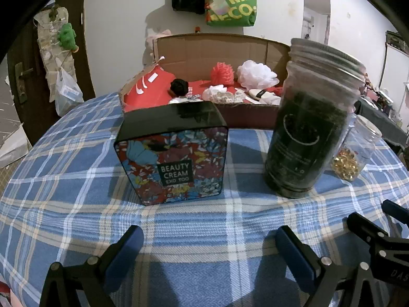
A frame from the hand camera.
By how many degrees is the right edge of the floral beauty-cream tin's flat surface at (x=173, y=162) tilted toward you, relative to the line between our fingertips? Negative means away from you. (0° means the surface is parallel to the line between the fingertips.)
-11

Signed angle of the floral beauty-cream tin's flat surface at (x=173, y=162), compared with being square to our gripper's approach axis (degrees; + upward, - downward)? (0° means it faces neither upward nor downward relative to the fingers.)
-33

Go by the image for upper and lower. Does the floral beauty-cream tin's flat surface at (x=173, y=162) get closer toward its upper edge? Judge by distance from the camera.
Yes

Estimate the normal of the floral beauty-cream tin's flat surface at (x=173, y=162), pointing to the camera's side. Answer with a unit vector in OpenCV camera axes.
[0.18, 0.61, -0.77]

